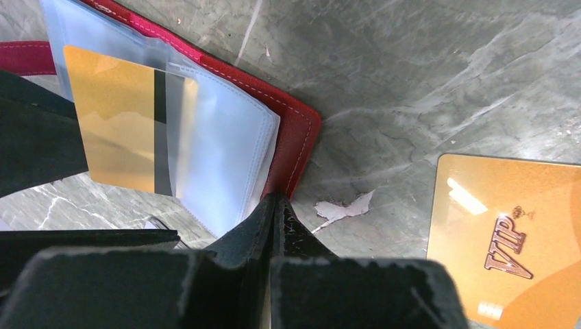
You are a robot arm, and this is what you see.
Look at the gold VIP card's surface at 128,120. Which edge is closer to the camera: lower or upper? the upper edge
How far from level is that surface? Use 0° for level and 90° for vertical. 34 degrees
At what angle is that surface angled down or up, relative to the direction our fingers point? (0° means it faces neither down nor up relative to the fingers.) up by 9 degrees
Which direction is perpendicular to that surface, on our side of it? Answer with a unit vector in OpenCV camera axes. (0.10, 0.66, -0.75)
